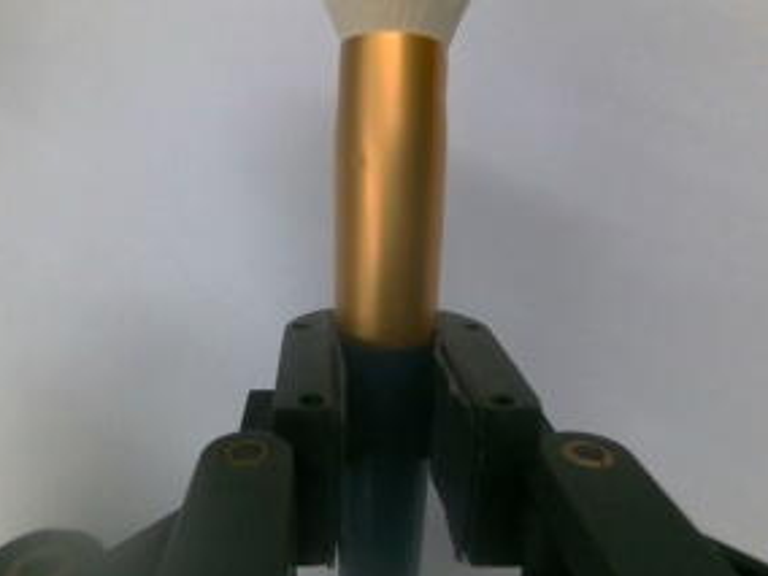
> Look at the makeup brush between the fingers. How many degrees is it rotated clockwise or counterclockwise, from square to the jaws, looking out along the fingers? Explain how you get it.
Ends: upper [395, 0]; lower [383, 347]
Axis, lower to upper (right, down, forward): [0.03, -0.98, -0.20]
Fingers: [-0.09, -0.25, 0.96]
Result: 0°
